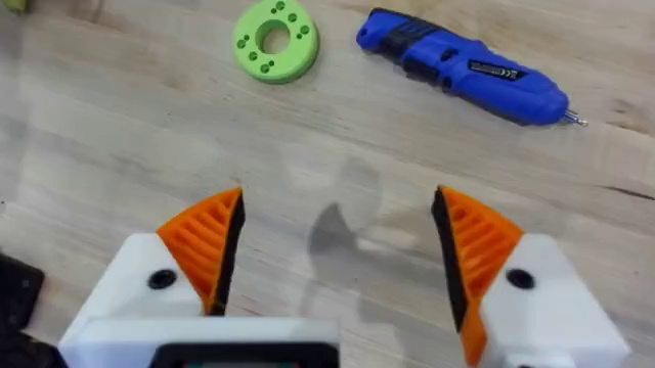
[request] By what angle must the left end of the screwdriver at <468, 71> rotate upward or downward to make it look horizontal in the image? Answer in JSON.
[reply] {"turn": "down", "degrees": 25}
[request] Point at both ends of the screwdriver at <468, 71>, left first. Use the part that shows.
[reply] <363, 21> and <586, 126>
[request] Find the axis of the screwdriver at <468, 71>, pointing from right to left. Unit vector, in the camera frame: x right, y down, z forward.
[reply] (-0.85, -0.49, 0.19)
